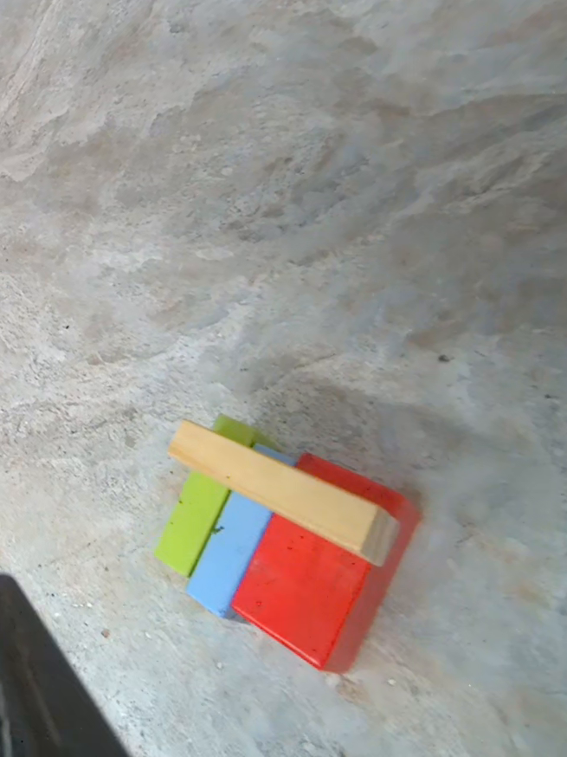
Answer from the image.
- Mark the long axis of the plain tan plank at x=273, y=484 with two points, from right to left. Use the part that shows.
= x=392, y=545 and x=175, y=434
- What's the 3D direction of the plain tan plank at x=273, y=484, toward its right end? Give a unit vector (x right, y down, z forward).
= x=0.88, y=0.32, z=-0.35
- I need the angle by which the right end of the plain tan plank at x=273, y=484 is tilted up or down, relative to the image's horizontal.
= Down by 27 degrees
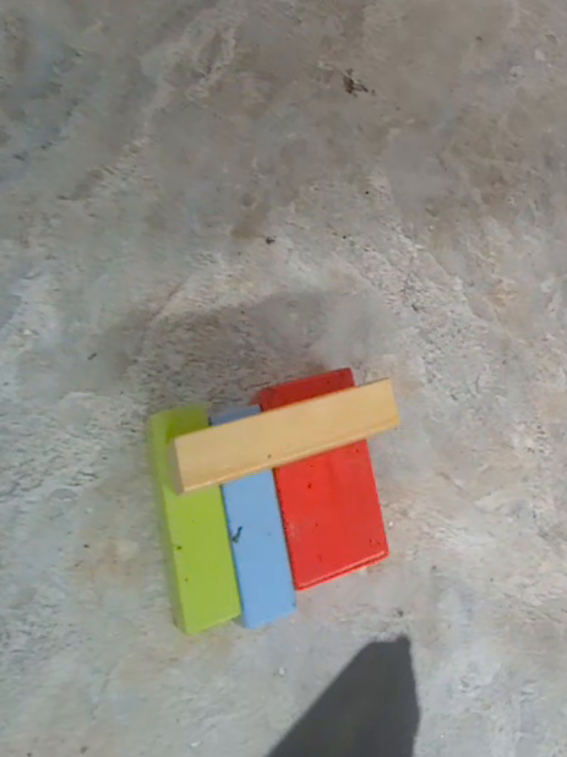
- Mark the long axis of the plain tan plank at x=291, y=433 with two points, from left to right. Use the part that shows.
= x=174, y=470 and x=396, y=400
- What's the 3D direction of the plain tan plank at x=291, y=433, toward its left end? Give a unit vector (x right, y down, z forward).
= x=-0.95, y=0.22, z=-0.20
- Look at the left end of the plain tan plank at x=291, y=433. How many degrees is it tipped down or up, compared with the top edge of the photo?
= Down by 17 degrees
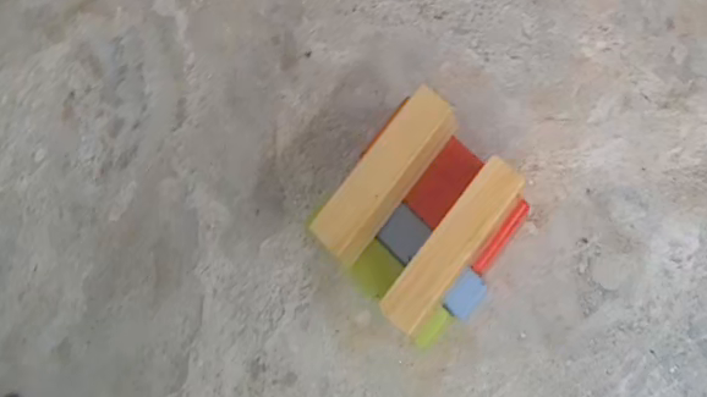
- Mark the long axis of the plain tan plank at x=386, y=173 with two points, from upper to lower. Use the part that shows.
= x=441, y=97 and x=328, y=252
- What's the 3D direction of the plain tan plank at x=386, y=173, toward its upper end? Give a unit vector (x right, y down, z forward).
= x=0.63, y=-0.78, z=0.00
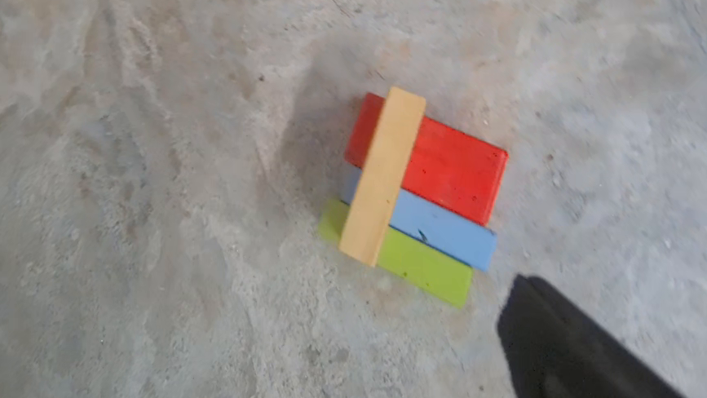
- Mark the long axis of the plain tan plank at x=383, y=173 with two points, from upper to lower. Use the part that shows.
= x=409, y=91 and x=357, y=259
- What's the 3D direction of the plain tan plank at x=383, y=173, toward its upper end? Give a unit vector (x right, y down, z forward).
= x=0.36, y=-0.93, z=-0.08
